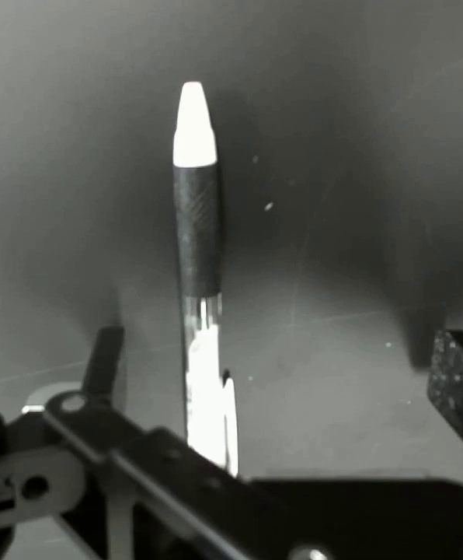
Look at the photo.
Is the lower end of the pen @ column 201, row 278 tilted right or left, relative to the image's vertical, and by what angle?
3 degrees right.

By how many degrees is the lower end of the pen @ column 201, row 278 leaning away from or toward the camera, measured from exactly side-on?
24 degrees away.

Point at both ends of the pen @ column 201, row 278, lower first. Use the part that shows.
column 210, row 475 and column 193, row 81

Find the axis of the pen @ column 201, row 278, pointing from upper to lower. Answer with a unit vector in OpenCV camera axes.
(0.02, 0.93, 0.37)

